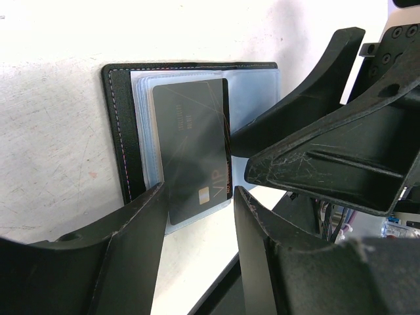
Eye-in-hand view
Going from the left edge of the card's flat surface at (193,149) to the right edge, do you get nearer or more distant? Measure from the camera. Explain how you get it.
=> Normal (right, down, forward): x=0.67, y=0.15, z=-0.73
Result: more distant
